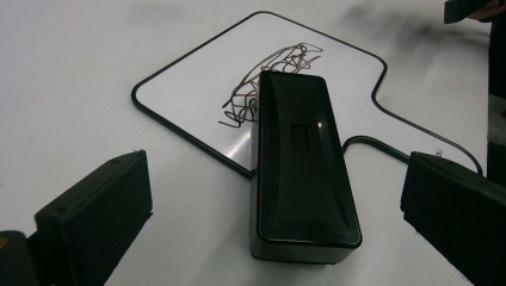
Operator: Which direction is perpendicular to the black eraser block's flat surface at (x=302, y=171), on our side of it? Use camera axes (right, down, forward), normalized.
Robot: (0.12, -0.59, -0.80)
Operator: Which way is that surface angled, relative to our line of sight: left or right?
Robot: right
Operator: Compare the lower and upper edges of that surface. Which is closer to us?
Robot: lower
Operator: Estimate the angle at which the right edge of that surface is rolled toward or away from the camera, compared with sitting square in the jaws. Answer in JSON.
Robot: {"direction": "away", "degrees": 7}
